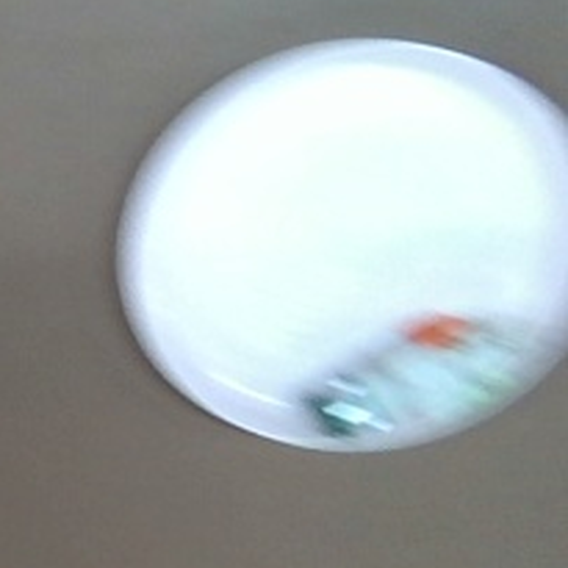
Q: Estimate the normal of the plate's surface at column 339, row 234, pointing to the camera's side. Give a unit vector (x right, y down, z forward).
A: [0.19, 0.17, -0.97]
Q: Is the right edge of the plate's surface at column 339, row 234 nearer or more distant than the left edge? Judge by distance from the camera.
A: More distant
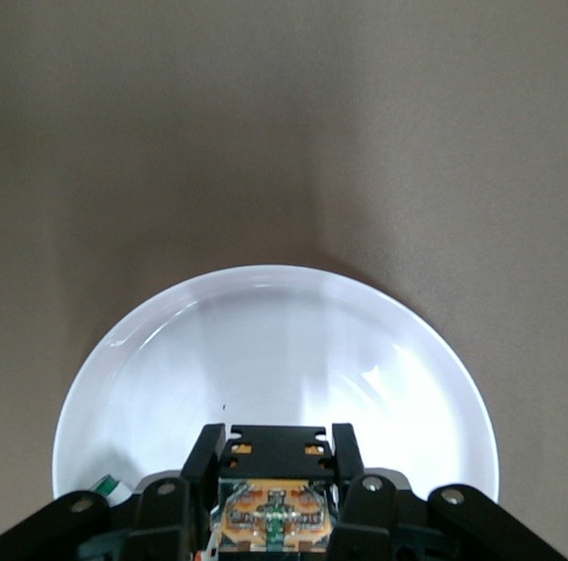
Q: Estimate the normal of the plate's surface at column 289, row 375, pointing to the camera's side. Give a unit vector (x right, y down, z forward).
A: [-0.09, 0.14, -0.99]
